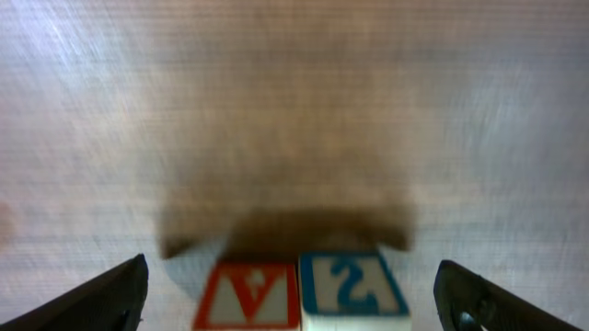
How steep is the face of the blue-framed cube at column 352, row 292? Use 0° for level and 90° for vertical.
90°
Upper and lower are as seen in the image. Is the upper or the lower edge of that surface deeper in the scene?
the upper edge
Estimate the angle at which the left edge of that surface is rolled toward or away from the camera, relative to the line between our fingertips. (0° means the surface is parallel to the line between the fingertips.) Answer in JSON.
{"direction": "none", "degrees": 0}
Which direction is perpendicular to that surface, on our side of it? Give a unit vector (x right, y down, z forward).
x=0.01, y=-0.95, z=-0.32
